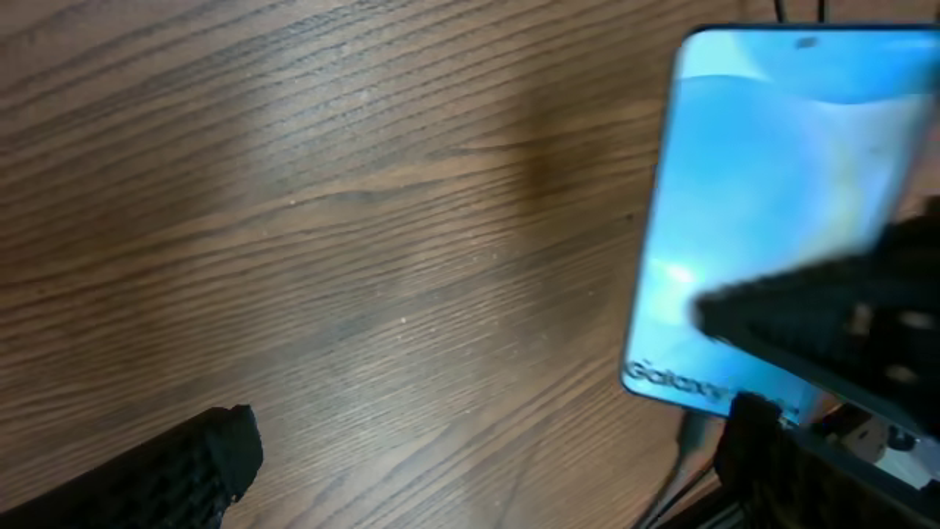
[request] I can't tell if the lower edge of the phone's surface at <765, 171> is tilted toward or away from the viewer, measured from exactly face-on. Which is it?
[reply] away
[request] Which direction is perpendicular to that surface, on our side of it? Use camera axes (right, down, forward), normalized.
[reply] x=-0.32, y=0.39, z=-0.86
